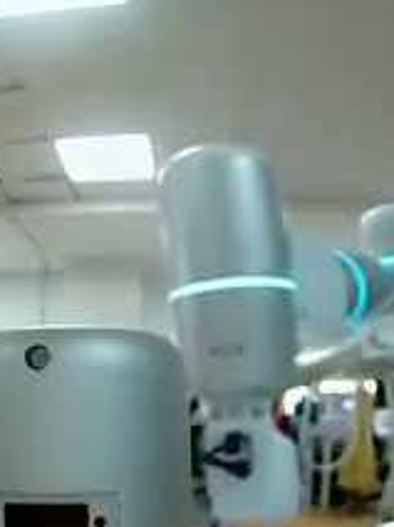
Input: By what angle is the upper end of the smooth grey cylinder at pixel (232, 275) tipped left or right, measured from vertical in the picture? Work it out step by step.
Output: Ends: upper (213, 144); lower (243, 407)
Result: 7 degrees left
